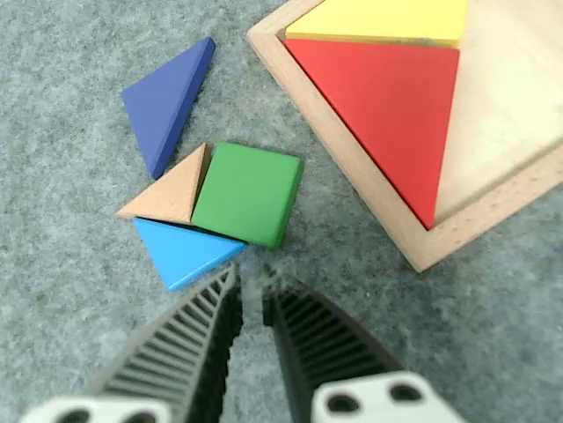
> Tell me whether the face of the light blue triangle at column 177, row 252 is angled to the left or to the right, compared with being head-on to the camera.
Left.
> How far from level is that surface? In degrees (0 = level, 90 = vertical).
3 deg.
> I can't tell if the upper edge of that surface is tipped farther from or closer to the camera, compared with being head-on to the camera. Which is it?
Farther.
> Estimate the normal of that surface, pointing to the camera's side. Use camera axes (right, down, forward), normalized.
[-0.25, -0.25, -0.94]
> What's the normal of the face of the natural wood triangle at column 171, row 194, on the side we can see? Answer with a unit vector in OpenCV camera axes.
[-0.30, -0.29, -0.91]
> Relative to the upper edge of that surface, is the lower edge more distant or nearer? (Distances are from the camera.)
Nearer.
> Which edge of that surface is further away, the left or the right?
Left.
